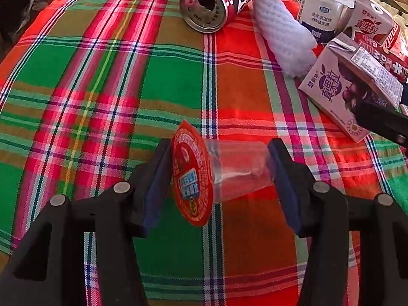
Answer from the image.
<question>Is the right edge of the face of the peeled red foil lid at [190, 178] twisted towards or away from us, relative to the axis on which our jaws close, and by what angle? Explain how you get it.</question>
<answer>Normal (right, down, forward): (-0.82, 0.03, -0.57)
Line between the fingertips: (1.00, 0.01, -0.07)
Result: 51 degrees towards</answer>
